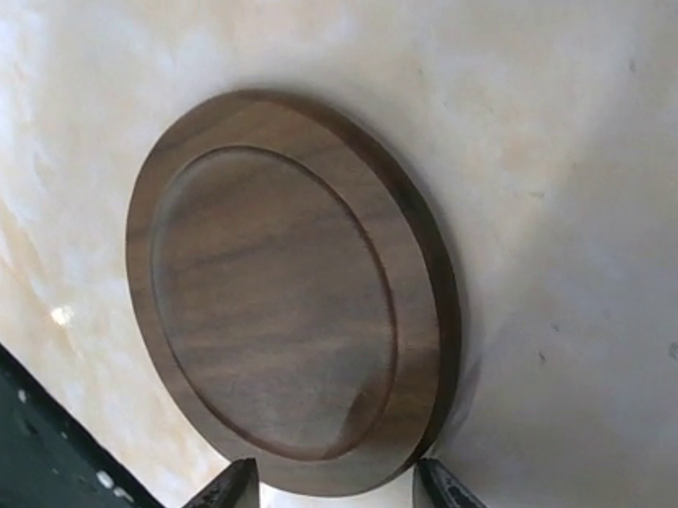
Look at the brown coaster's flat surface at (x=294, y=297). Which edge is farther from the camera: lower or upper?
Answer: the lower edge
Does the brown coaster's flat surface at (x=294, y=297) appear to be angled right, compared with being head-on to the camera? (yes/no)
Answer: no
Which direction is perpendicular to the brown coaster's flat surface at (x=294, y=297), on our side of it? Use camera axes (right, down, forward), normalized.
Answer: [-0.58, 0.20, -0.79]
